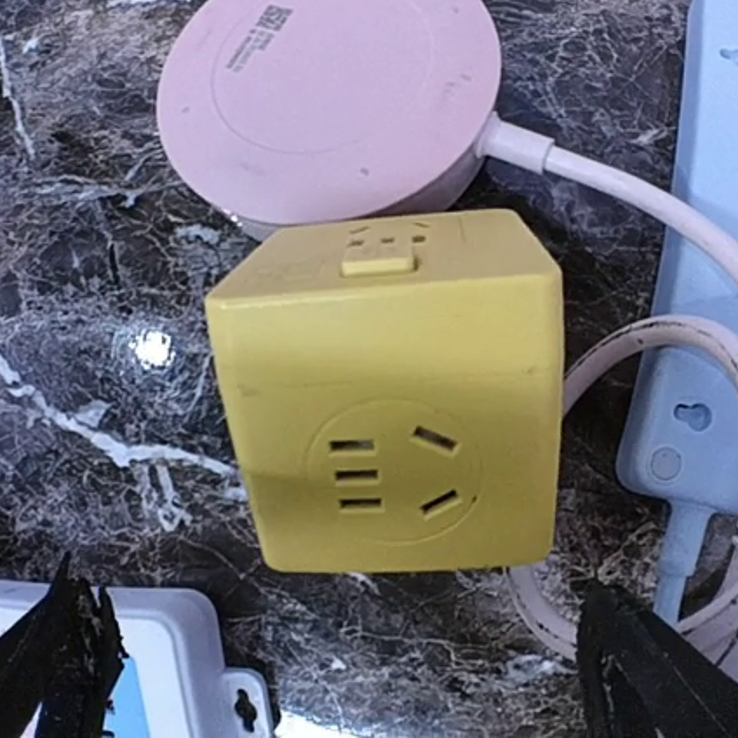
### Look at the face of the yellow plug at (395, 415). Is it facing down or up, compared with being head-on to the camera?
Down.

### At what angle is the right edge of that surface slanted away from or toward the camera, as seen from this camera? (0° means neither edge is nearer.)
4 degrees toward.

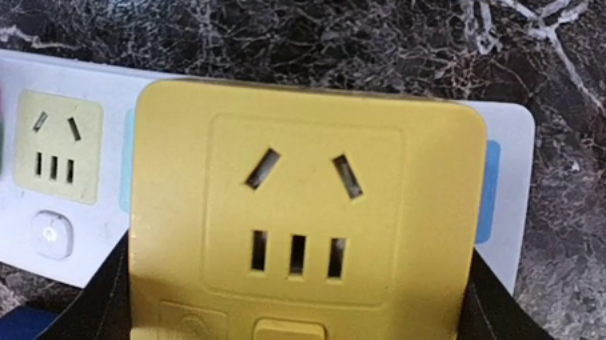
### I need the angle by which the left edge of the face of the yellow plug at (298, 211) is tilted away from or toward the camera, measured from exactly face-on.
3 degrees away.

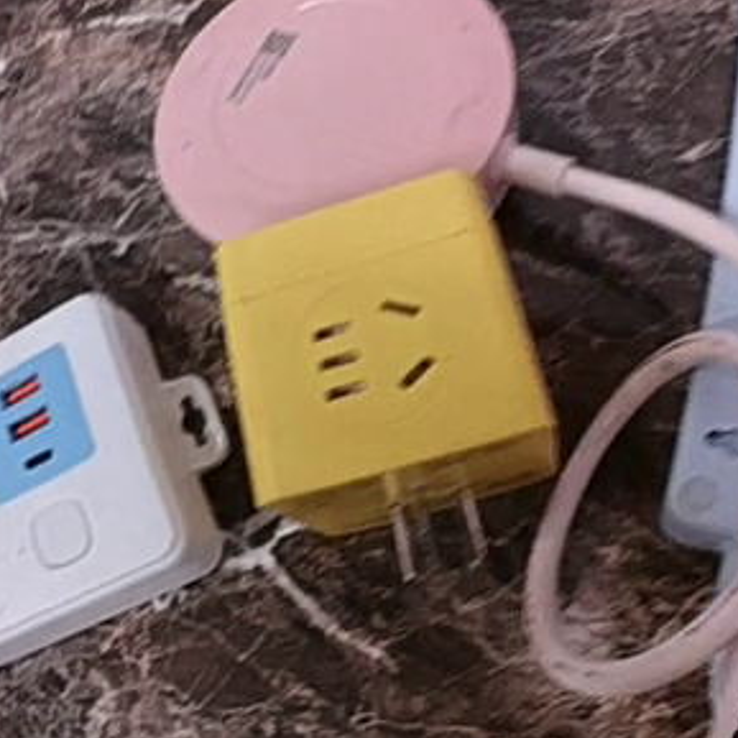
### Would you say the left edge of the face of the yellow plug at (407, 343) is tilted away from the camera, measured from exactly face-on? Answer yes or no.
Yes.

